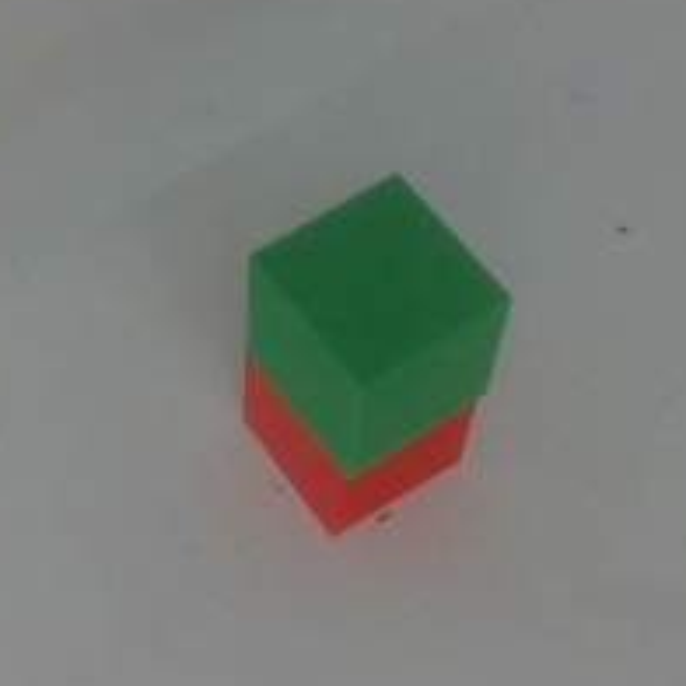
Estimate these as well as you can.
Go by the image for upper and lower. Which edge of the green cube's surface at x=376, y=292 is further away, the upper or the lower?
upper
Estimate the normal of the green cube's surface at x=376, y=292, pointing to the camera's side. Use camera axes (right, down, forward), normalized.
x=0.02, y=-0.48, z=-0.88
